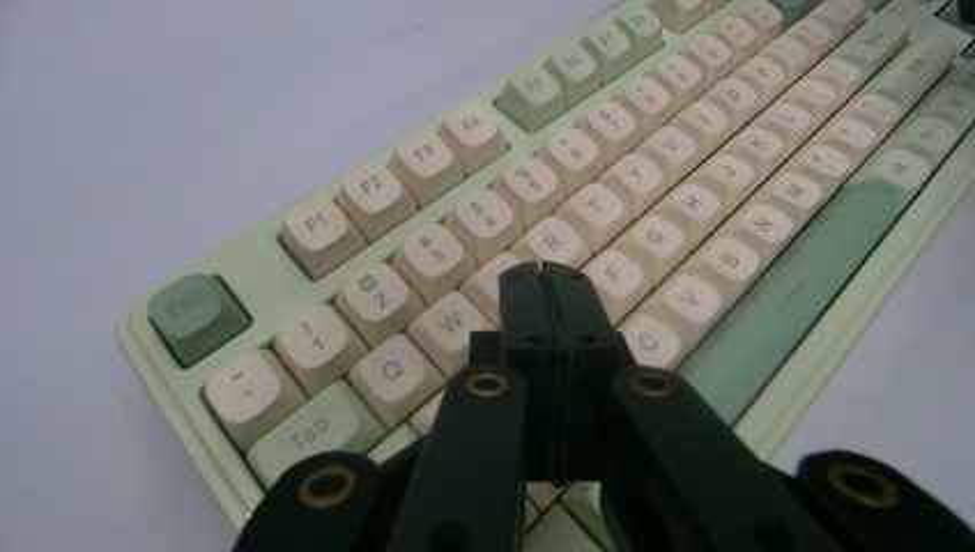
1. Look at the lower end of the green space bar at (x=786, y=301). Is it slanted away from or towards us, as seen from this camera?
towards
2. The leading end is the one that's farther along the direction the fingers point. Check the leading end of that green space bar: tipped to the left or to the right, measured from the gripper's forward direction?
right
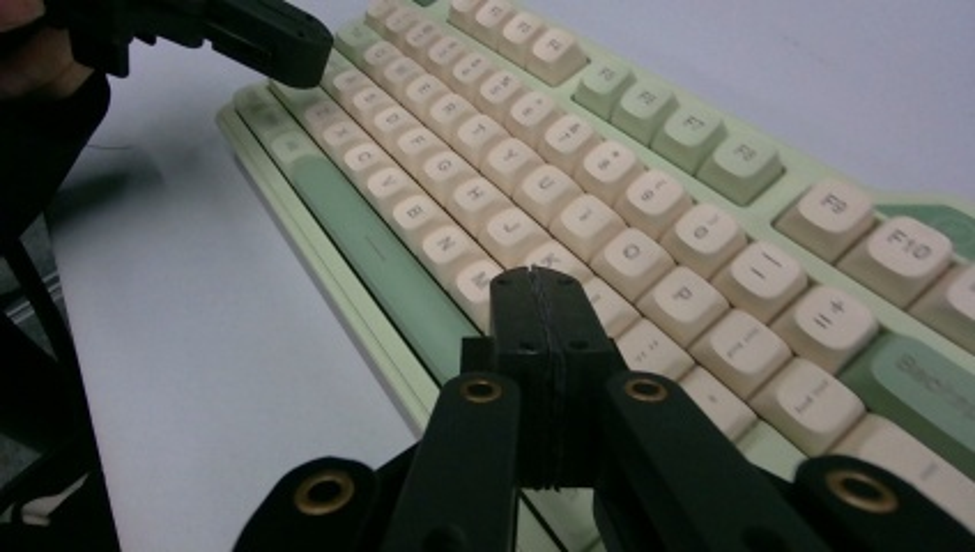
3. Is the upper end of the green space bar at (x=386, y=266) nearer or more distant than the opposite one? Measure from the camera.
more distant
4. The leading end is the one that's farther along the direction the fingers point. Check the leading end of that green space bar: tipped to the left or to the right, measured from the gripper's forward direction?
left
